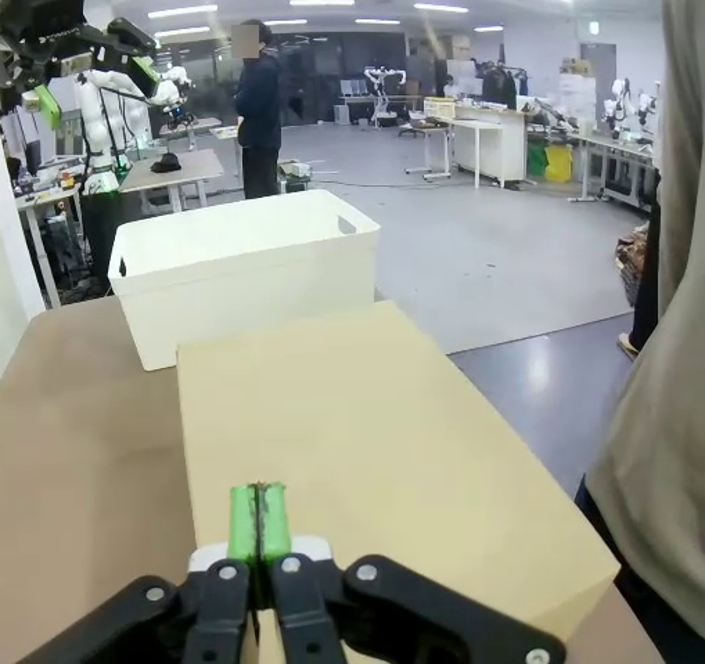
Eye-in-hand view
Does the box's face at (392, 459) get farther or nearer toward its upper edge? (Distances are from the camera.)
farther
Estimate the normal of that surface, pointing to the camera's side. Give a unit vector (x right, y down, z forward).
[-0.02, -0.86, -0.51]
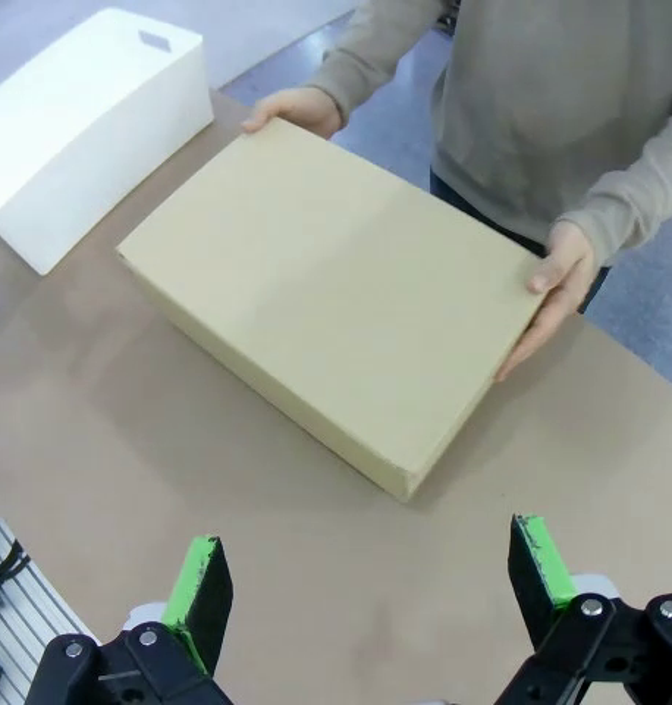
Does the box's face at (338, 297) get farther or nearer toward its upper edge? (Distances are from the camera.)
farther
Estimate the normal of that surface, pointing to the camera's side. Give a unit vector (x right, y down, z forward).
[-0.06, -0.39, -0.92]
